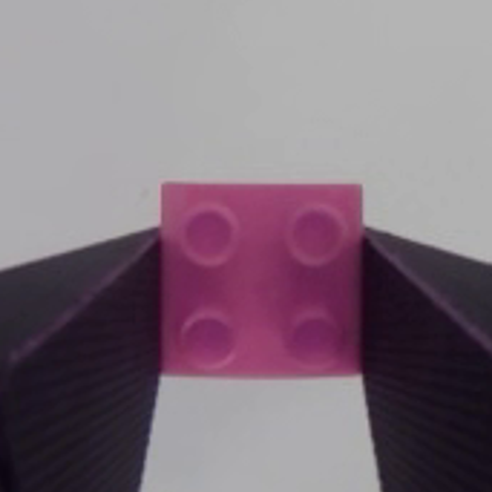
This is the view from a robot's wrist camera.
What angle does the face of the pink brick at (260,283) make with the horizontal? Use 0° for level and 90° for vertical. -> 14°
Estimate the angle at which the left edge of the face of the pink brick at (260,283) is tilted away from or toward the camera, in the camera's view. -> 0°
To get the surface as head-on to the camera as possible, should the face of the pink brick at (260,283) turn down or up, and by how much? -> Turn it 10° up
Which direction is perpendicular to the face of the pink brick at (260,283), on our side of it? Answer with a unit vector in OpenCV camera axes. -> x=-0.03, y=0.12, z=-0.99
